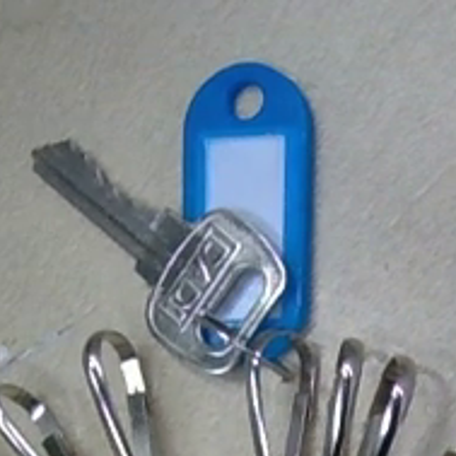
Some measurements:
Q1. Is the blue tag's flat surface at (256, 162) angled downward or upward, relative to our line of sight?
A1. up

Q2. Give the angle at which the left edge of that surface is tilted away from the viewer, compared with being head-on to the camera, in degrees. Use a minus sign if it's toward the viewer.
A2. 25

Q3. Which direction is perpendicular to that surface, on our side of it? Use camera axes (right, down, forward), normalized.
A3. (-0.42, -0.27, -0.86)

